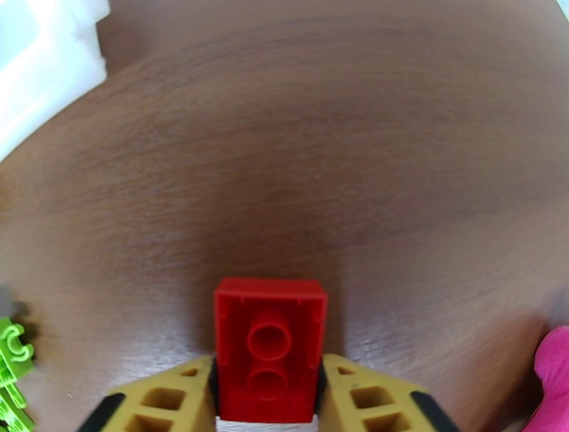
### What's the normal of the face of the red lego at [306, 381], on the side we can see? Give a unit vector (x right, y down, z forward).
(0.07, -0.09, -0.99)

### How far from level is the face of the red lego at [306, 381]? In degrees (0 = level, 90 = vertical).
7°

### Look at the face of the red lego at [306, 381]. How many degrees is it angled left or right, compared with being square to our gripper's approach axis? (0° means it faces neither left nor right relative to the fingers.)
3° right

